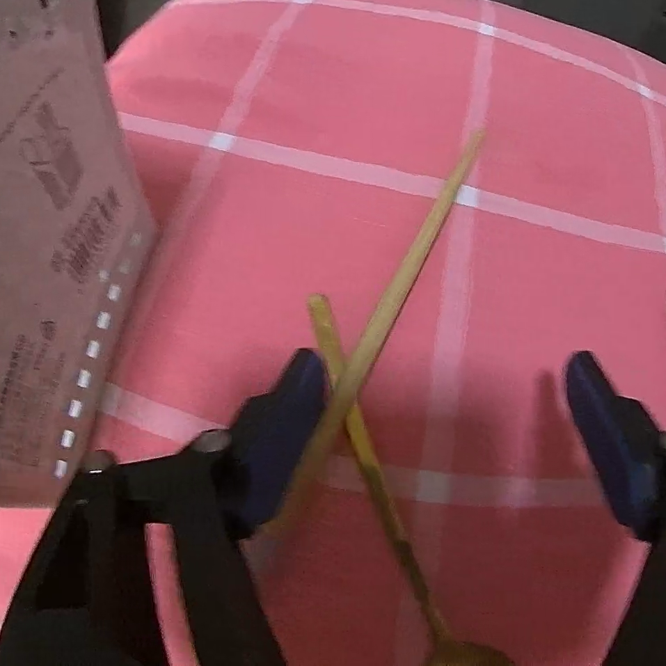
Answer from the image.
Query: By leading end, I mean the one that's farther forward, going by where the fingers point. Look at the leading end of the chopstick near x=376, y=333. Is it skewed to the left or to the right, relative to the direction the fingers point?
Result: Right.
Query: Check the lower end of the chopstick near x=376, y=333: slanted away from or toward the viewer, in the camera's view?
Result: Toward.
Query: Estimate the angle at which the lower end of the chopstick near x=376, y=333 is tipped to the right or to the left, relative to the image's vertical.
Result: 27° left.
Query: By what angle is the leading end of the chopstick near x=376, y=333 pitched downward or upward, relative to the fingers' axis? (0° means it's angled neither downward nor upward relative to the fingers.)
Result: 39° up.
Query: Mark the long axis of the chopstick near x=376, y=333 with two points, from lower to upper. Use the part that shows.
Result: x=276, y=535 and x=482, y=130
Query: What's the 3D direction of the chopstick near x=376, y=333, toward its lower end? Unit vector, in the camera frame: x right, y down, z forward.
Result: x=-0.47, y=0.84, z=-0.28
